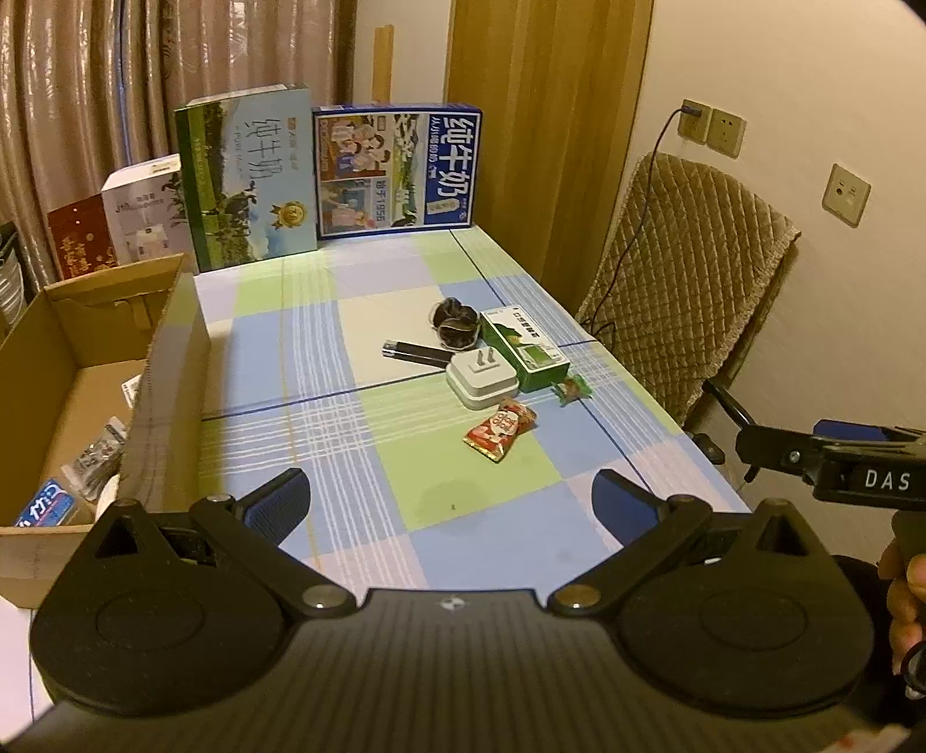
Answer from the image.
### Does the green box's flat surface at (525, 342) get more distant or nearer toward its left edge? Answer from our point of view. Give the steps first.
Normal (right, down, forward): (0.10, -0.72, -0.69)
Result: nearer

